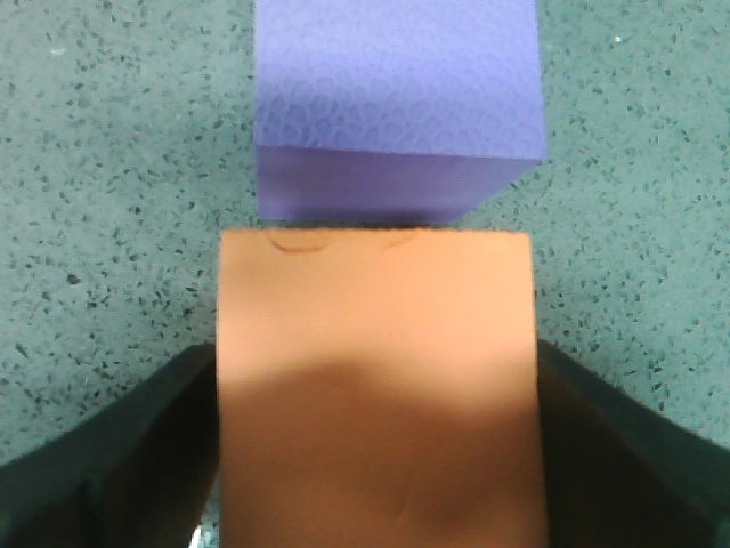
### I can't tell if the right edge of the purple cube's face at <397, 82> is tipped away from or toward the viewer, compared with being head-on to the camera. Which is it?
Away from the viewer.

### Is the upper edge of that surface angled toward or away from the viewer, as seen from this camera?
Away from the viewer.

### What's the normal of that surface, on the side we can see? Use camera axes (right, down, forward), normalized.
[0.16, -0.15, -0.98]

